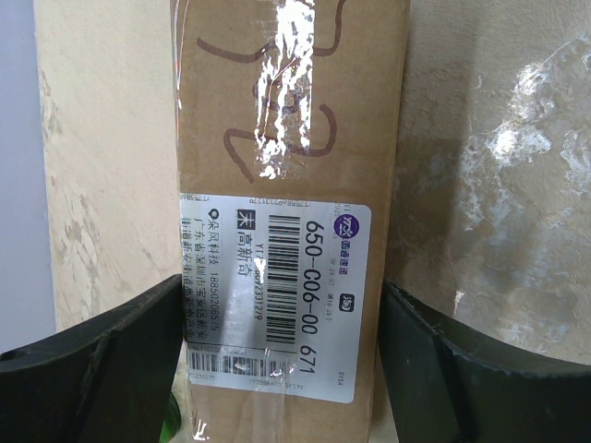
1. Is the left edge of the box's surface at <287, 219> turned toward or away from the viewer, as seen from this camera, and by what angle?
7° away
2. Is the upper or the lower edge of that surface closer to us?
Upper
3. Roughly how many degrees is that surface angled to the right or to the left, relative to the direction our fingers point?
7° left
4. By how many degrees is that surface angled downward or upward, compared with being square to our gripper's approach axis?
37° up
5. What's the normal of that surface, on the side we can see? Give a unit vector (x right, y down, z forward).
[-0.10, 0.19, -0.98]
